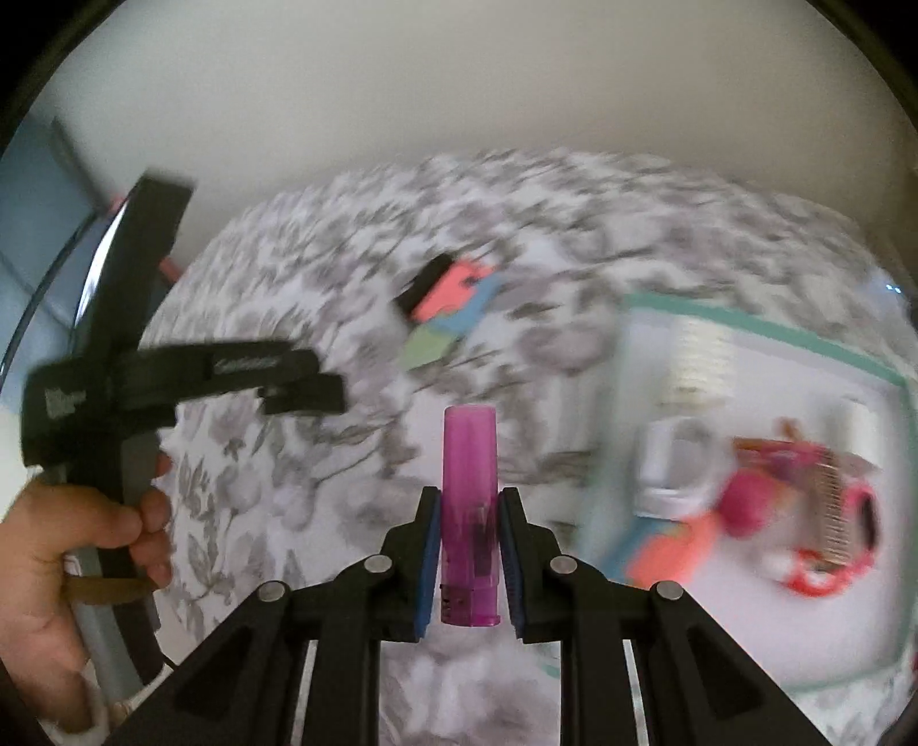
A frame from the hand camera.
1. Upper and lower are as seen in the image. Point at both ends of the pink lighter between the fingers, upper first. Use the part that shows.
(470, 405) and (468, 626)
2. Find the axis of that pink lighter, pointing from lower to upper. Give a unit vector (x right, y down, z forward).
[0.02, -0.89, 0.46]
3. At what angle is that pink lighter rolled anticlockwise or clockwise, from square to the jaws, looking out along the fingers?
1° clockwise
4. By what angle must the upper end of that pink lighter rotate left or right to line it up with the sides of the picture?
turn it 1° left
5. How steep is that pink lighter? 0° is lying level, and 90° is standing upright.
5°
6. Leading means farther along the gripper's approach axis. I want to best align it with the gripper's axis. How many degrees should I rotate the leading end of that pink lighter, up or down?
turn it 53° down
